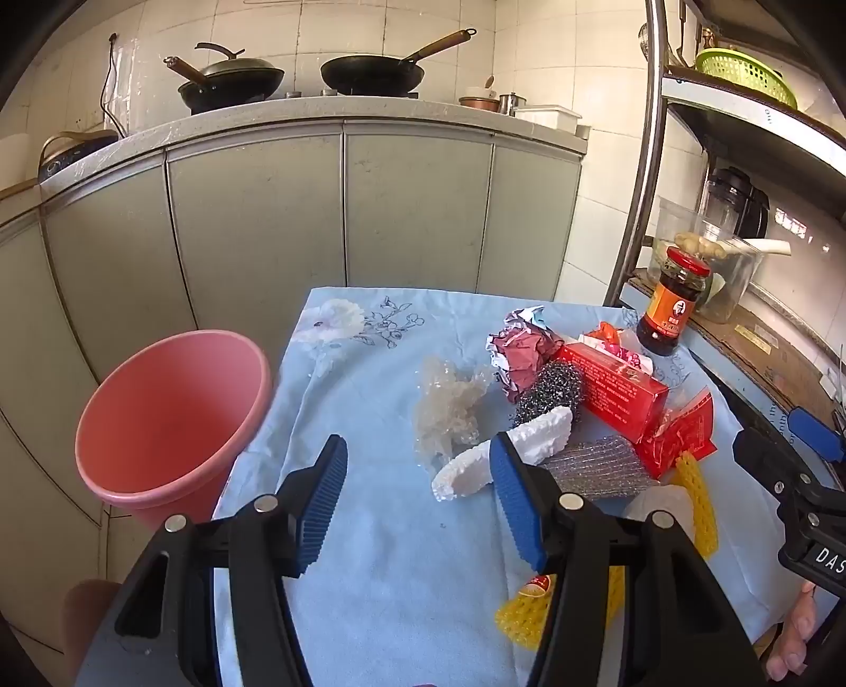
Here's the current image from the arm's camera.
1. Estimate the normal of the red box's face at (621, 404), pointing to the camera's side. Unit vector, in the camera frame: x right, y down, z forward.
(-0.94, 0.06, -0.35)
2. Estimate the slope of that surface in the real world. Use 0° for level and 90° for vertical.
87°
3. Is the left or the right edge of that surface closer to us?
right
